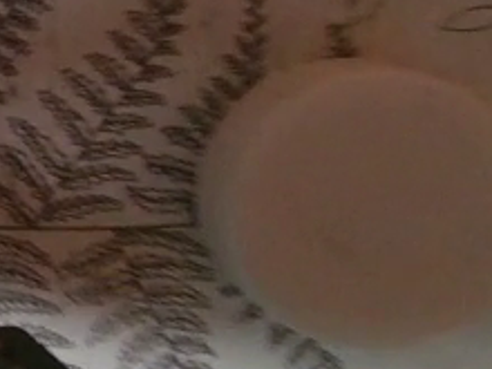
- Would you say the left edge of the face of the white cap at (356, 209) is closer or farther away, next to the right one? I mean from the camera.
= Closer
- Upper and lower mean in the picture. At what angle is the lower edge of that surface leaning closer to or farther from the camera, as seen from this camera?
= Farther from the camera by 13 deg
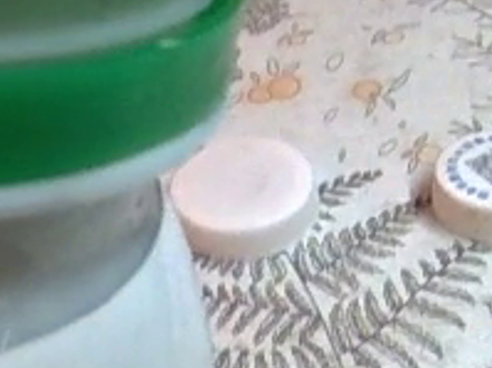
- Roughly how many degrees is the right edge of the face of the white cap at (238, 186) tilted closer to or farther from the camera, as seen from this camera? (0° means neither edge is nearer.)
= Closer to the camera by 13 deg
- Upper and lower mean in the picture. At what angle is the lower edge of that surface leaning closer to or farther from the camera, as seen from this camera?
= Closer to the camera by 43 deg
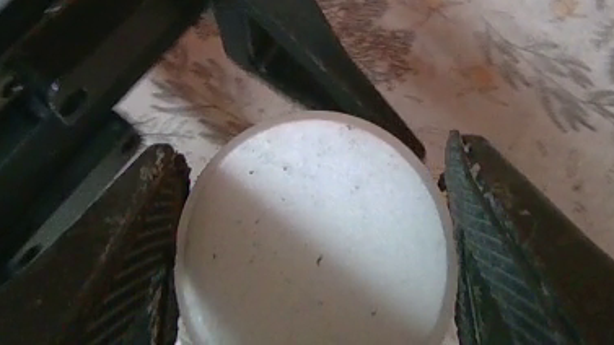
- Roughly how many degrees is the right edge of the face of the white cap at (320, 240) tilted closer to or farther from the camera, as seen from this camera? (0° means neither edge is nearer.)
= Closer to the camera by 2 deg
